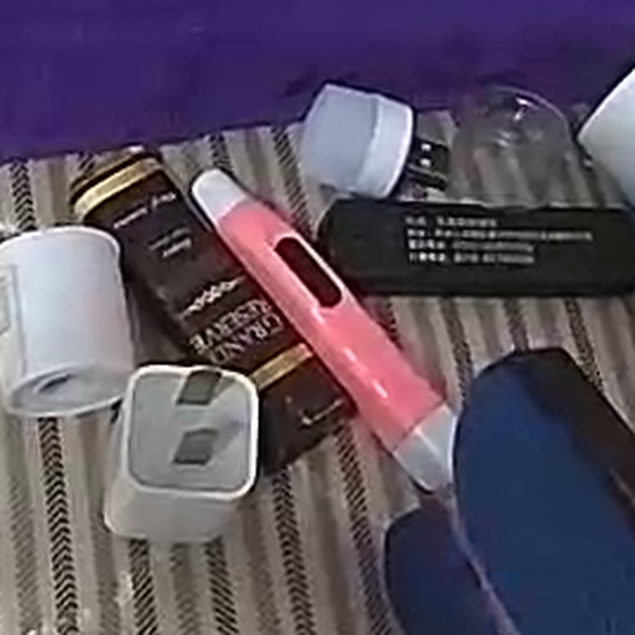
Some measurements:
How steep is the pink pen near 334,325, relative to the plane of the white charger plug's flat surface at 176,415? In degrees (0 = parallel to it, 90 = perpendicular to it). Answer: 1 degree
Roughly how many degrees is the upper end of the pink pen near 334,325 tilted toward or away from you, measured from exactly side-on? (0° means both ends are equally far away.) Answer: away by 10 degrees
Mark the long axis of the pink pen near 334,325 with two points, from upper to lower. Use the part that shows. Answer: 205,175 and 461,474
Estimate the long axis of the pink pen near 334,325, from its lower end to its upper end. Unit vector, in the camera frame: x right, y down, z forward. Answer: (-0.64, -0.74, 0.19)
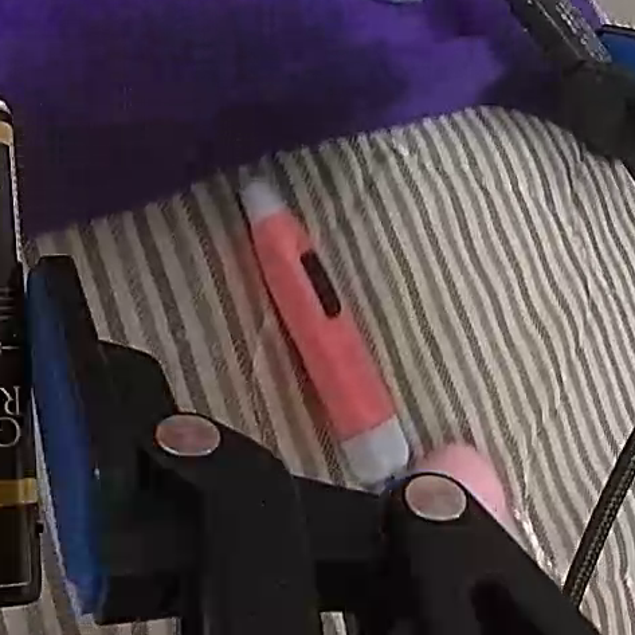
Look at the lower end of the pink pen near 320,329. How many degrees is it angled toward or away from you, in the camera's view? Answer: toward by 1 degree
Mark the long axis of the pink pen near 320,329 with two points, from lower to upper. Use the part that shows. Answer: 388,482 and 246,177
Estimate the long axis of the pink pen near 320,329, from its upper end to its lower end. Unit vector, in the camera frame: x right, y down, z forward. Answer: (0.45, 0.89, -0.04)
